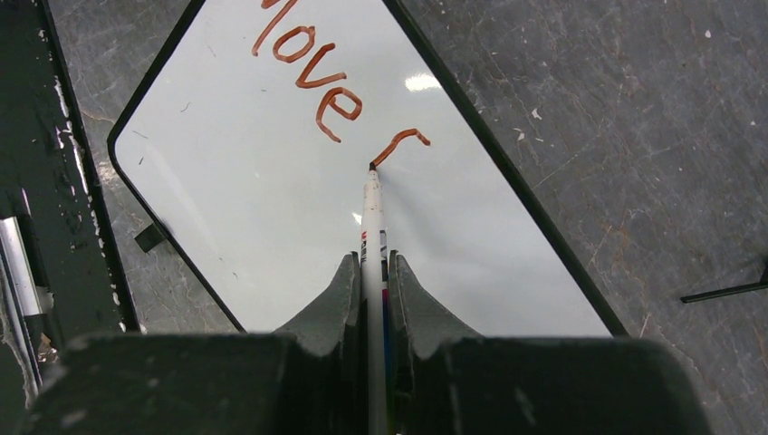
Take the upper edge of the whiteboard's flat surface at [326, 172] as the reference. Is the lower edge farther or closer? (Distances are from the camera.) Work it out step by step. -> Normal (right, down, forward): [-0.40, 0.33, -0.86]
Result: Farther.
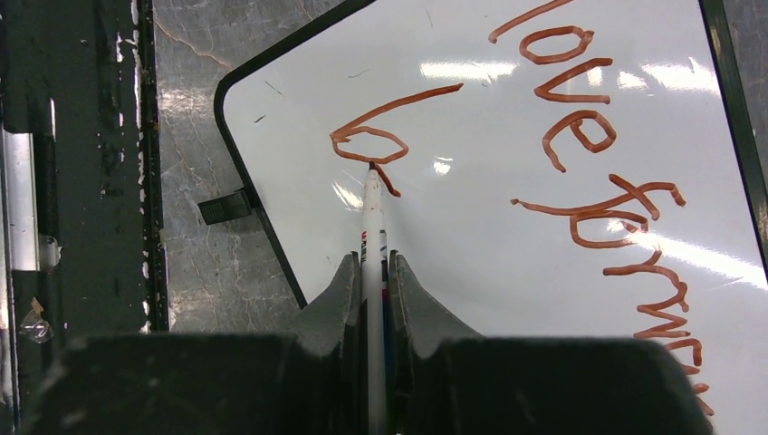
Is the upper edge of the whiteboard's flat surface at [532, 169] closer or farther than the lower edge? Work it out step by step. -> Normal (right, down, forward): [-0.31, 0.27, -0.91]
Result: Closer.
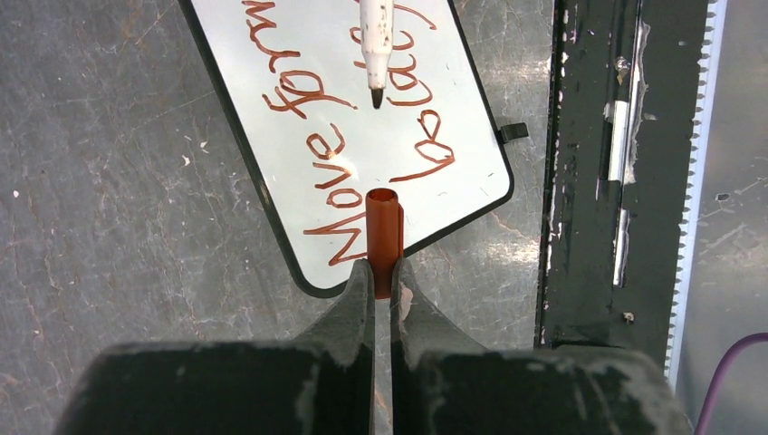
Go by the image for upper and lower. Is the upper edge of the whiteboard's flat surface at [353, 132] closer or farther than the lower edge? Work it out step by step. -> Normal (right, down, forward): [0.53, -0.12, -0.84]
Result: Farther.
